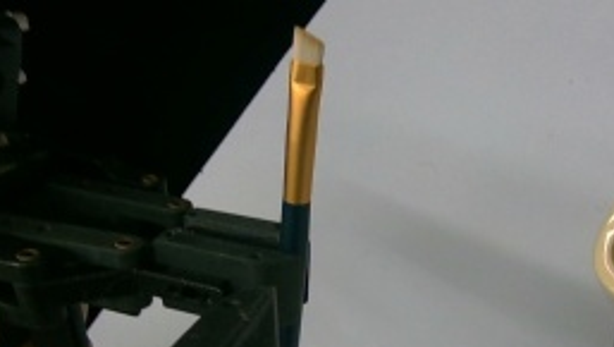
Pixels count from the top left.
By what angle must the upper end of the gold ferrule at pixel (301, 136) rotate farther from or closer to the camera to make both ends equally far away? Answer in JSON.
{"turn": "farther", "degrees": 18}
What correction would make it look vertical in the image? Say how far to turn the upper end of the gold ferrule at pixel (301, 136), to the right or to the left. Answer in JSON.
{"turn": "left", "degrees": 5}
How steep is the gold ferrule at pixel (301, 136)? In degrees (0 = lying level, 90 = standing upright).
39 degrees
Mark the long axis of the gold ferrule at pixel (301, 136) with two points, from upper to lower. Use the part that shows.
(307, 63) and (296, 205)
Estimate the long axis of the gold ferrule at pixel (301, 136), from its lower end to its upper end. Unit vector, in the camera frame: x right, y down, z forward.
(0.10, -0.93, -0.36)
